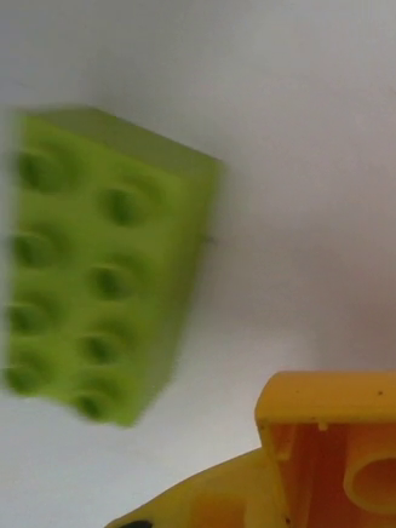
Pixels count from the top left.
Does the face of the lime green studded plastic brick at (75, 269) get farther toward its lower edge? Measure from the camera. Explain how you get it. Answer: Normal (right, down, forward): x=-0.41, y=0.34, z=-0.84
Result: yes
